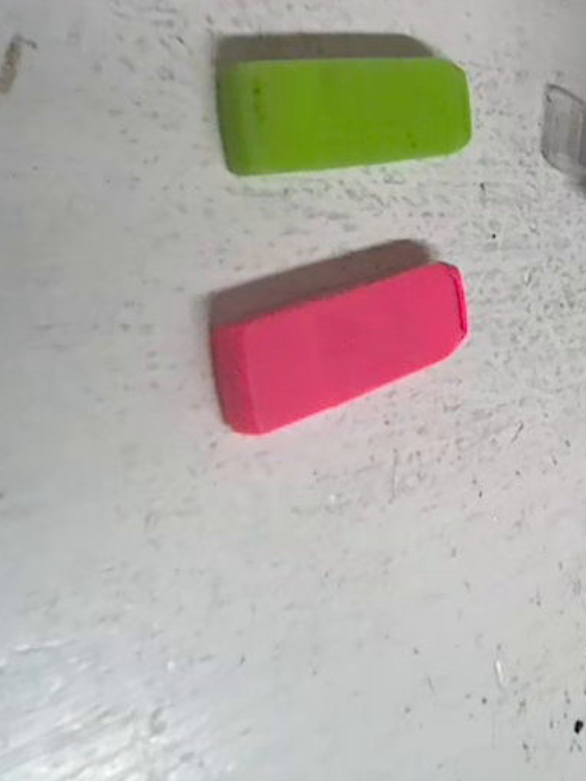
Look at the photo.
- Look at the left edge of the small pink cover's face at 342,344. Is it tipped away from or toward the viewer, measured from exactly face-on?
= Toward
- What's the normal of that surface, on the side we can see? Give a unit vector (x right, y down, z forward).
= x=0.64, y=0.04, z=-0.77
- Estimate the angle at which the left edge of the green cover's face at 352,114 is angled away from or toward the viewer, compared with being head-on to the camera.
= 43° toward
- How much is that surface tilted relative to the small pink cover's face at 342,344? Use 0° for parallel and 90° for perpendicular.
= 3°
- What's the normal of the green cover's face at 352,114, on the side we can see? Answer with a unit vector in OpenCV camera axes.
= x=0.63, y=0.10, z=-0.77
